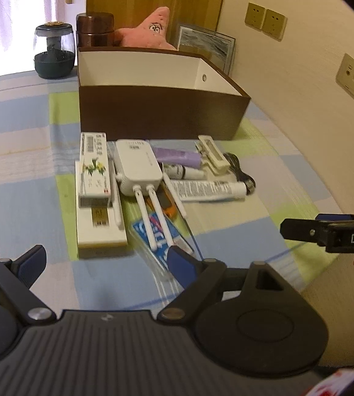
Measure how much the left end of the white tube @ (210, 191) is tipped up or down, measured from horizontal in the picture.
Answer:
1 degree down
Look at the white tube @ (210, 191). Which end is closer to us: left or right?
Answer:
left
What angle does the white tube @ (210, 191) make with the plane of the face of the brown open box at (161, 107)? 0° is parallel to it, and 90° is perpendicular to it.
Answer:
12 degrees
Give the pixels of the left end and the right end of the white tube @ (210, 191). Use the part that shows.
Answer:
(171, 192) and (249, 190)
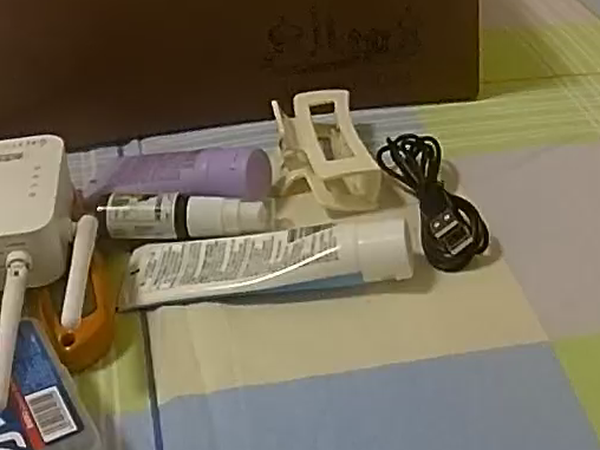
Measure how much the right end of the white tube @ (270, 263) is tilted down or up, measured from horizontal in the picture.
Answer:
9 degrees up
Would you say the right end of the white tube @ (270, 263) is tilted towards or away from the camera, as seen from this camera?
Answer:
towards
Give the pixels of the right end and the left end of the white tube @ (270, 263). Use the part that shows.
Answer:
(421, 242) and (120, 288)
